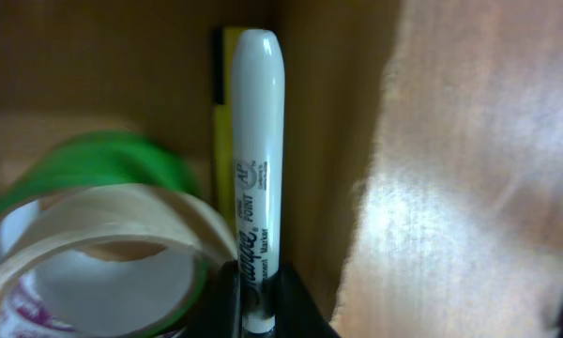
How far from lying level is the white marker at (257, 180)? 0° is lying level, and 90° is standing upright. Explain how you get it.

Ends: lower (258, 334); upper (256, 30)
Axis, upper to lower (right, down, forward): [-0.03, 0.91, 0.41]
Up: [0.26, 0.43, -0.87]
Result: 2 degrees

